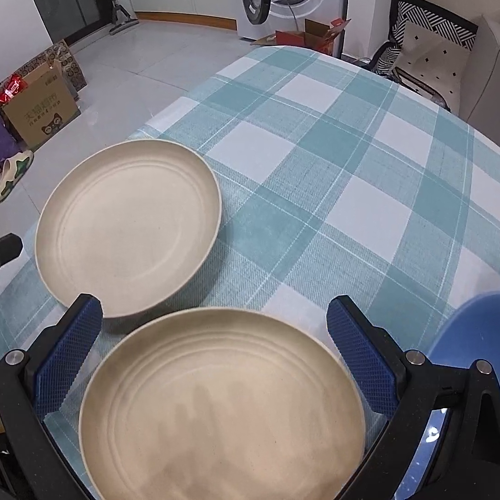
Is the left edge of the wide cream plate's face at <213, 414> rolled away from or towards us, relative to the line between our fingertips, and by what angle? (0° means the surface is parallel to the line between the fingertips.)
Away from us by 8 degrees.

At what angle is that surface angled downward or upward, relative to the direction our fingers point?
Upward by 43 degrees.

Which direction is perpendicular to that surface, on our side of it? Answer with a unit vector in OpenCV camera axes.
[-0.02, -0.37, -0.93]

